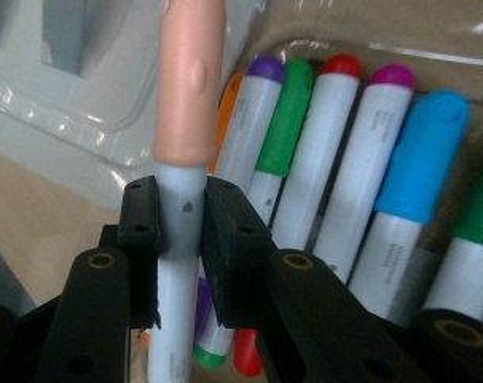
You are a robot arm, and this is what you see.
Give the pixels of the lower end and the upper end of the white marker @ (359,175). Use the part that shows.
(324,274) and (398,65)
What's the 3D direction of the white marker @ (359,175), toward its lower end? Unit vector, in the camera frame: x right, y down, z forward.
x=-0.30, y=0.95, z=0.03
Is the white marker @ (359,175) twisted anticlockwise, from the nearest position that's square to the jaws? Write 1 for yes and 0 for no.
0
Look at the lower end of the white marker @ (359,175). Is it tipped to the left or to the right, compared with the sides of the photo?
to the left
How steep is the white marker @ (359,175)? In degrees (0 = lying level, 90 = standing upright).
2 degrees
